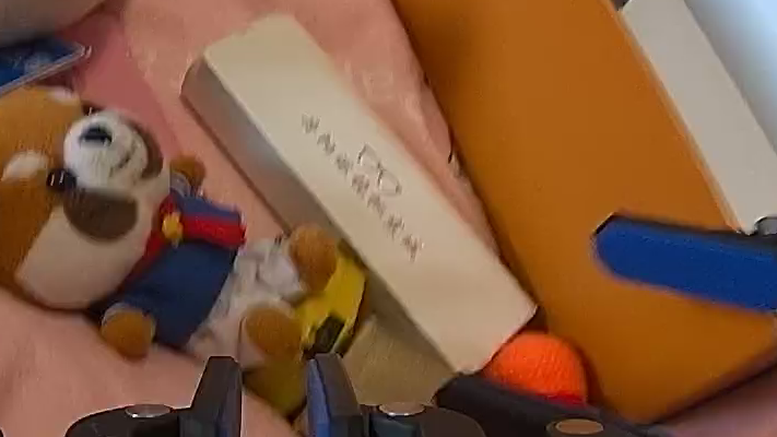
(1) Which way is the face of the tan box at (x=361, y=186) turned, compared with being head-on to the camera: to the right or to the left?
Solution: to the right
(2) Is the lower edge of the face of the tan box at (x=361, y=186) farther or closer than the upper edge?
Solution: closer
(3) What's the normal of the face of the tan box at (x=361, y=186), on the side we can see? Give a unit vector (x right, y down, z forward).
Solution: [0.45, -0.41, -0.79]
